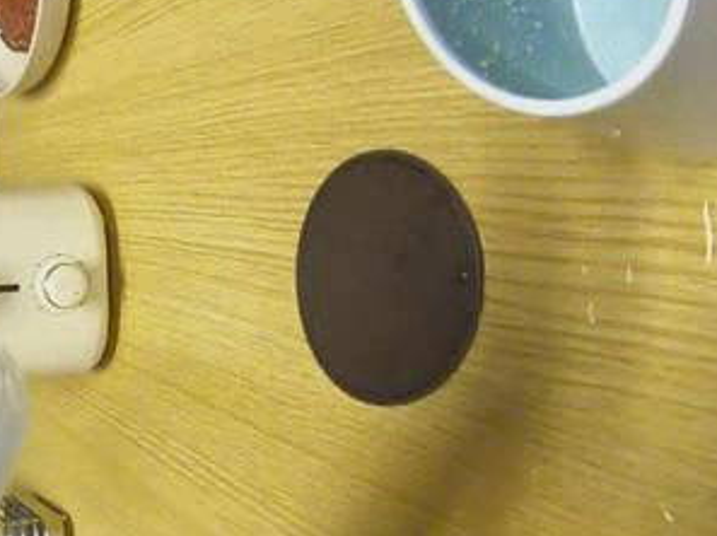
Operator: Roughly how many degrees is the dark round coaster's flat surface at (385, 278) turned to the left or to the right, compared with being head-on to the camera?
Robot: 39° left
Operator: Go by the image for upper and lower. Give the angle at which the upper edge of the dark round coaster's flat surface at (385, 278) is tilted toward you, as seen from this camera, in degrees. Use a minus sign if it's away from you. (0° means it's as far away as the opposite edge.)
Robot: 1
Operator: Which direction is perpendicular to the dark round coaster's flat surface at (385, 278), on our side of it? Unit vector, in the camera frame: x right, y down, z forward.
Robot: x=-0.66, y=0.00, z=-0.75
